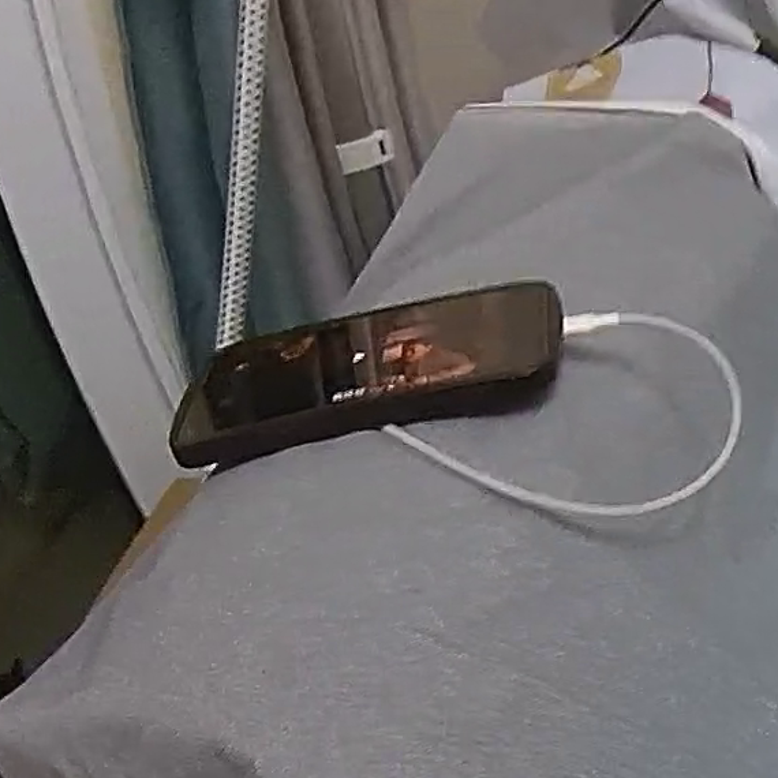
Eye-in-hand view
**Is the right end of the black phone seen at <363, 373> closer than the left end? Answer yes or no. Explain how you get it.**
Ends: right <564, 333>; left <167, 424>
Axis, left to right (right, down, forward): x=0.97, y=-0.17, z=-0.19
Result: yes

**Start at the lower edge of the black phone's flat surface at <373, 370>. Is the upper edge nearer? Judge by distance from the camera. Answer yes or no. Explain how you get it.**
Normal (right, down, forward): x=-0.25, y=-0.82, z=-0.51
Result: no

